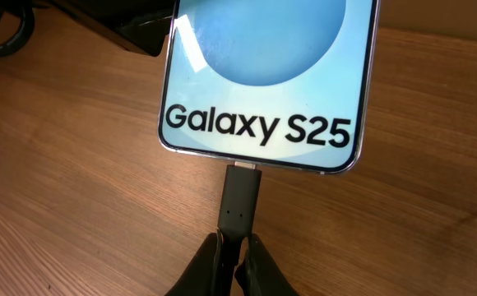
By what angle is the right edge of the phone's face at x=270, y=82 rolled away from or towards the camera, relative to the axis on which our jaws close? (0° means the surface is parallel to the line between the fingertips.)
17° towards the camera

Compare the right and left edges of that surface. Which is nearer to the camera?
the right edge

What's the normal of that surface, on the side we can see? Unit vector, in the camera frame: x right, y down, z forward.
(-0.28, -0.05, -0.96)

